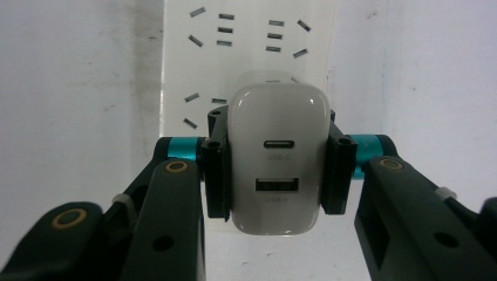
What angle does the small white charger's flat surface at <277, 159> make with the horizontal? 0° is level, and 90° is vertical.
7°

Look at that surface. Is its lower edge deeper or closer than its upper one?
Deeper

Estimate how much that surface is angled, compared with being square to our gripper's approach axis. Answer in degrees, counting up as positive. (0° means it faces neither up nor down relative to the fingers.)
0

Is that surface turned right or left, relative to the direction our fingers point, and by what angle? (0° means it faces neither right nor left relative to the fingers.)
1° left

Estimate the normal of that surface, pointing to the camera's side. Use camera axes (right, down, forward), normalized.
x=-0.01, y=0.30, z=-0.95

